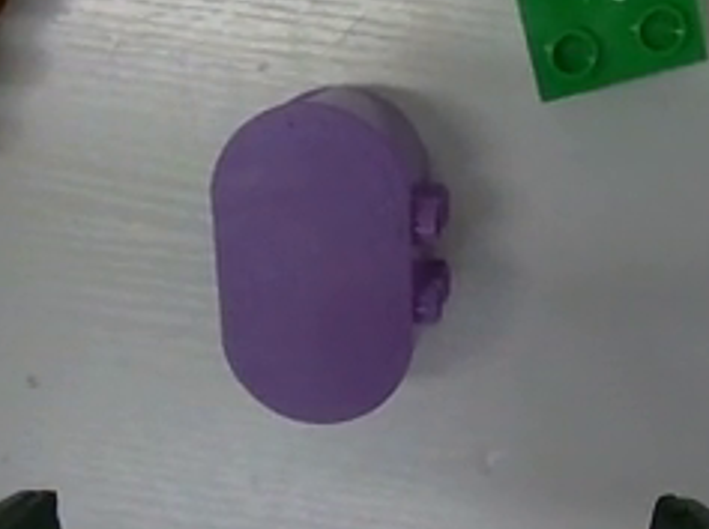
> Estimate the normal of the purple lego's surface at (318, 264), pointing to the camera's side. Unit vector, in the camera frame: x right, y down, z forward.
x=-0.17, y=0.24, z=-0.96
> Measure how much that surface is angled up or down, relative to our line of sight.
down by 14°
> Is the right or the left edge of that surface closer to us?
right
